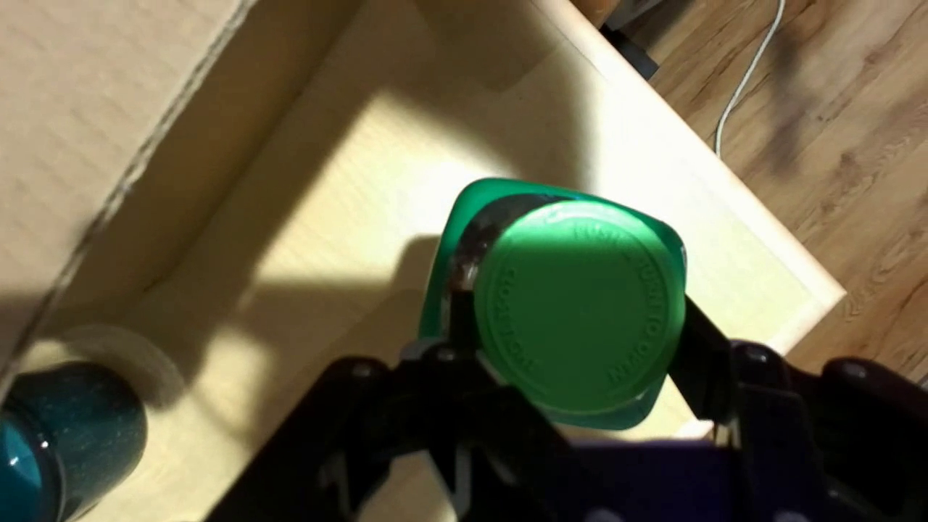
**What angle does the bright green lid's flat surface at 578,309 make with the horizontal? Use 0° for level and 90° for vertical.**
7 deg

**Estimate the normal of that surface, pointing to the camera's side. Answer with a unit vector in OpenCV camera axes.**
(-0.01, -0.06, -1.00)

